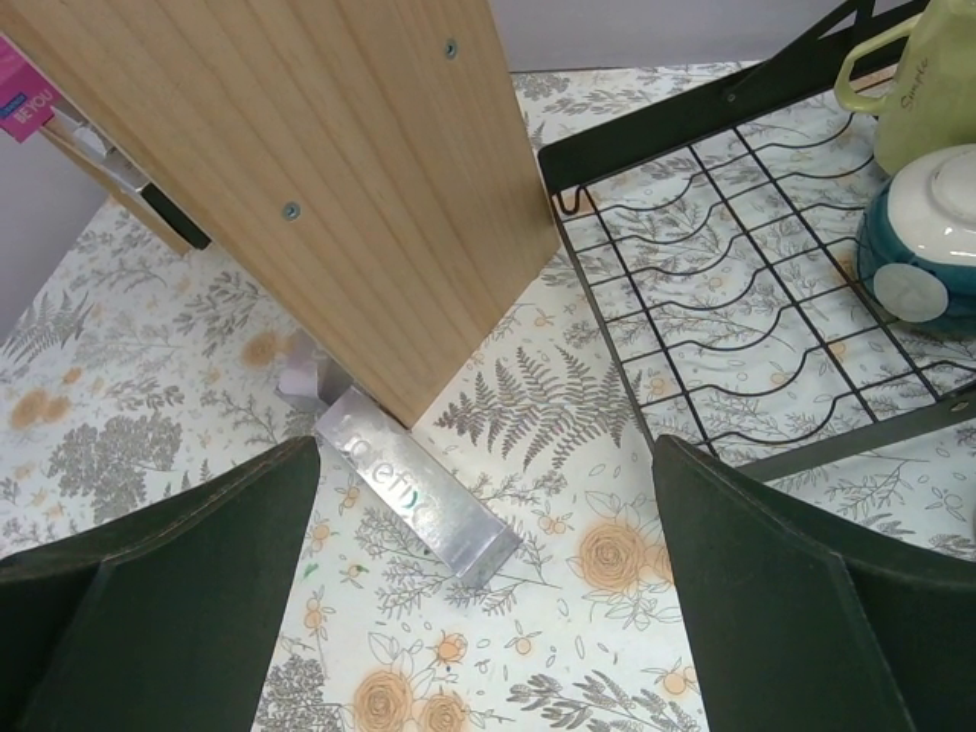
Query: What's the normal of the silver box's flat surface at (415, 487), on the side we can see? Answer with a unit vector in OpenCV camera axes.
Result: [-0.31, -0.47, -0.83]
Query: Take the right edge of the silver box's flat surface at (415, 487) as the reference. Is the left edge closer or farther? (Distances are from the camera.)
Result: farther
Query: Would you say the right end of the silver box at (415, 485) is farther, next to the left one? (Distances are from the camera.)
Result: nope
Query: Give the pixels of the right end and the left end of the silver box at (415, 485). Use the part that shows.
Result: (498, 567) and (333, 404)
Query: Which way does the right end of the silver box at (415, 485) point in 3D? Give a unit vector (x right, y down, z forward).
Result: [0.68, 0.50, -0.54]
